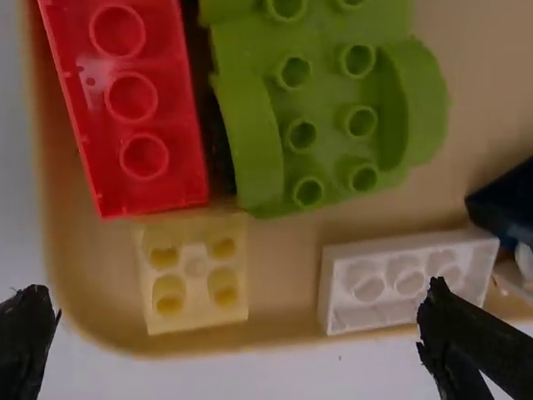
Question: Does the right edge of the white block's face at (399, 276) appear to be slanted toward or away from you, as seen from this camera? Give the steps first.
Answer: Normal (right, down, forward): [0.24, 0.36, -0.90]
Result: Away from me

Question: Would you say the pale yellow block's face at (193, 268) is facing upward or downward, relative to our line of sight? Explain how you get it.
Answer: Normal (right, down, forward): [0.26, 0.41, -0.87]
Result: Downward

